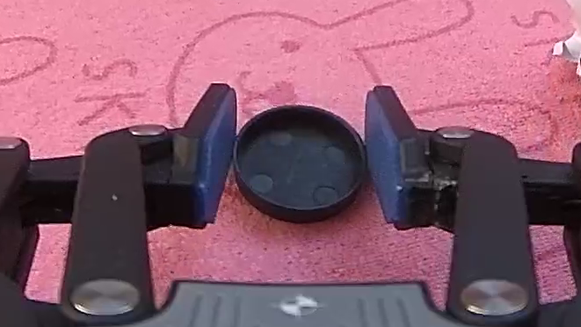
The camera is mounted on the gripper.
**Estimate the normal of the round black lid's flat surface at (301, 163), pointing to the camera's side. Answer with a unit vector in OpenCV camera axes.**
[0.00, -0.47, -0.88]

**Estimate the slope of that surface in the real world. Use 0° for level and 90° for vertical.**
12°

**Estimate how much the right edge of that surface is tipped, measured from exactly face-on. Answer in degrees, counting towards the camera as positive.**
-1

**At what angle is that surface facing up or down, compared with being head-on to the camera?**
up by 28°

